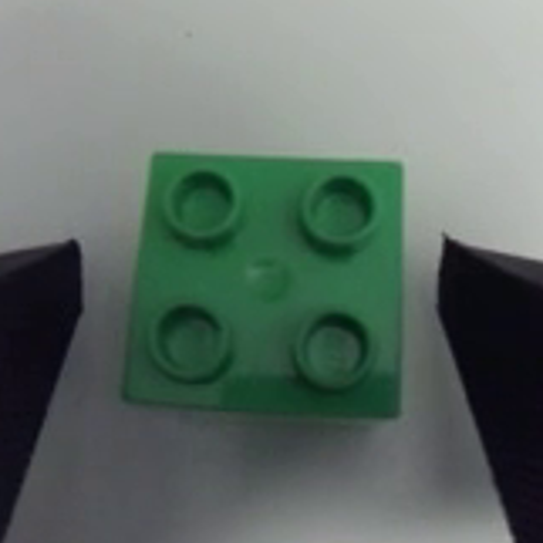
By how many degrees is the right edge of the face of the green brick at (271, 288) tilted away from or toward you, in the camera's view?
toward by 1°

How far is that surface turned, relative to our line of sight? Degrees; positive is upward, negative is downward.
9

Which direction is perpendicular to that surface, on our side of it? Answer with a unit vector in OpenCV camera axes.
(-0.02, -0.18, -0.98)

